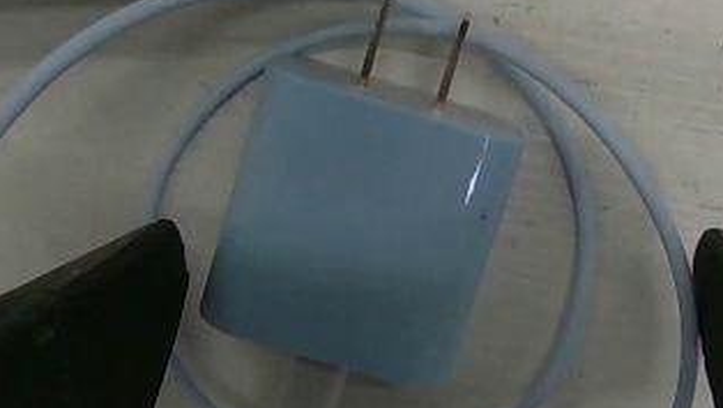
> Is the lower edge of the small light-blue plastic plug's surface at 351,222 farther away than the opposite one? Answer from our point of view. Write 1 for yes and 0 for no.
1
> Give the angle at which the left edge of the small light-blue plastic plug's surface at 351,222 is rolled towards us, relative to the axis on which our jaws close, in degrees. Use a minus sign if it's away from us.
0
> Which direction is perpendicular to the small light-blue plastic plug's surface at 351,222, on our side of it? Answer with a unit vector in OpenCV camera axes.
x=-0.13, y=0.20, z=-0.97
